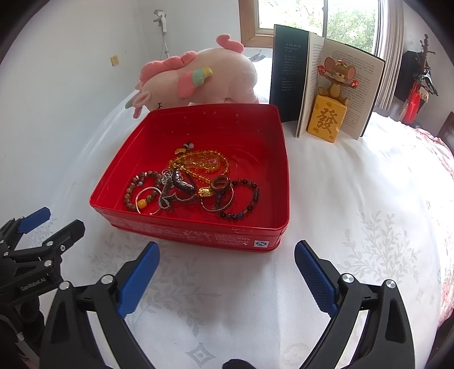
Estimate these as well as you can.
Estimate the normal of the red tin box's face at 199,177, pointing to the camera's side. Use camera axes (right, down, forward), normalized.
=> (-0.07, -0.62, -0.78)
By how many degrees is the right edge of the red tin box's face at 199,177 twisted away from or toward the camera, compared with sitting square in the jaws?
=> toward by 5°
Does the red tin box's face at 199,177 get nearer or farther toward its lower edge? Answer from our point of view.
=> nearer
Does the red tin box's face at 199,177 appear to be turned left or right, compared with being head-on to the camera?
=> left
